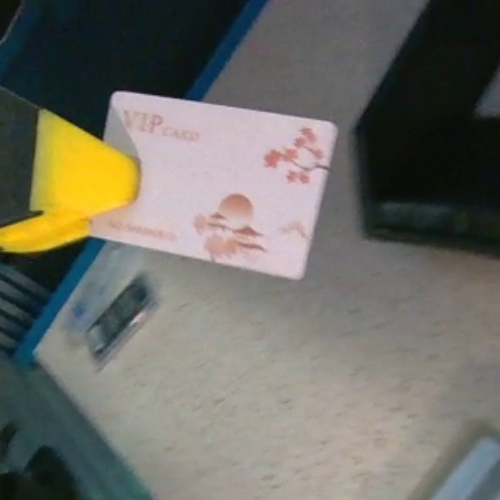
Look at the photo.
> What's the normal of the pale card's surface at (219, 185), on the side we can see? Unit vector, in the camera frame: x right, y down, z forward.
[-0.23, -0.12, -0.96]
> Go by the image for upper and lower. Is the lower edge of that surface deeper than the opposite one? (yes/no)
No
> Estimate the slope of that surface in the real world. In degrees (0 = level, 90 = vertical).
41°
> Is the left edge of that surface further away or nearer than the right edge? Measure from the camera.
Further away
